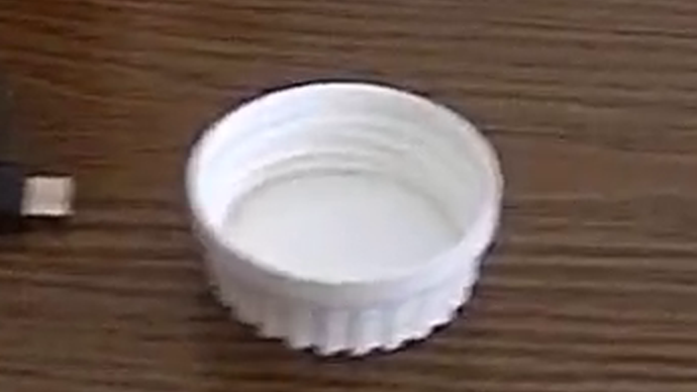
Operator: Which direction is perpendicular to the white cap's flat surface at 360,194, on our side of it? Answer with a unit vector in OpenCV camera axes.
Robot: [-0.01, -0.64, -0.77]
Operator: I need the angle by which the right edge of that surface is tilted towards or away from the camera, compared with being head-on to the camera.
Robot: 0°
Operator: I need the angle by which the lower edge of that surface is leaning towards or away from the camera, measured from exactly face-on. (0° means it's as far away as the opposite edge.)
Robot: towards by 40°
